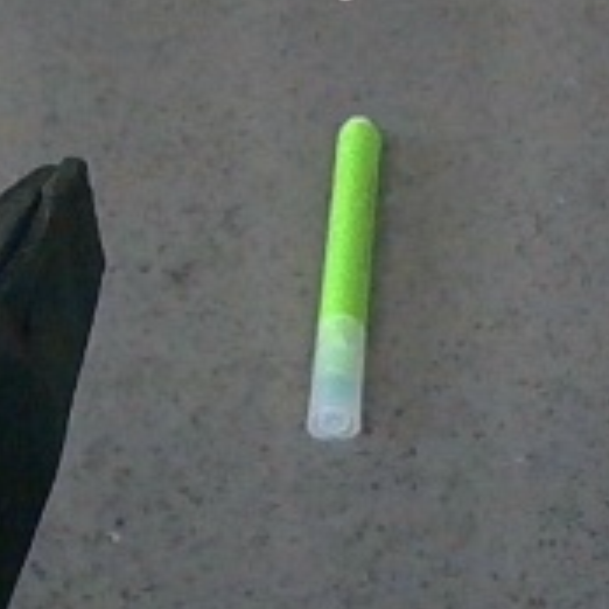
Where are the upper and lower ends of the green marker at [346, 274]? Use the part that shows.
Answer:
[360, 117] and [330, 439]
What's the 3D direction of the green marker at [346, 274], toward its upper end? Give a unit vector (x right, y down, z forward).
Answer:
[0.08, -0.74, 0.67]
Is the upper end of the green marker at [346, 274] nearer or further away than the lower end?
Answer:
Further away
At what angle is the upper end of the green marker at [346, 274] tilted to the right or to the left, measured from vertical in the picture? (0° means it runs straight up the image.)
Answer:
Right by 5°
